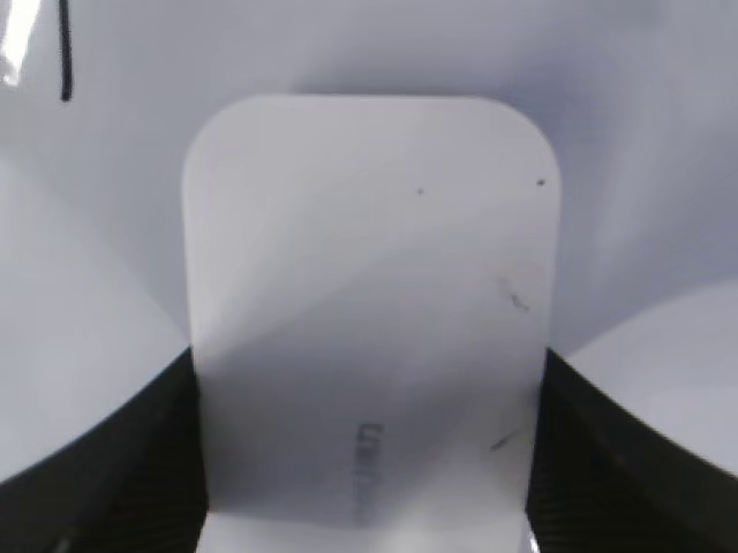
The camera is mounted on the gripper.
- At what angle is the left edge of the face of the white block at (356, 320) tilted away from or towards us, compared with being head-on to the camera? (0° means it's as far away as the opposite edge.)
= 3° away from us
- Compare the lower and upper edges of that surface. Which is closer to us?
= the upper edge
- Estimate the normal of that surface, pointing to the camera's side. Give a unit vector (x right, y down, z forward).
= (-0.04, 0.20, -0.98)
